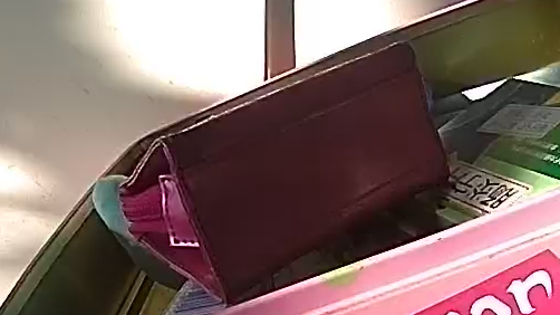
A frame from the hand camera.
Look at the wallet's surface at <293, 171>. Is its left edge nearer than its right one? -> yes
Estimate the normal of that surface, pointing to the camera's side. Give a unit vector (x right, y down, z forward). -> (0.44, -0.07, -0.89)
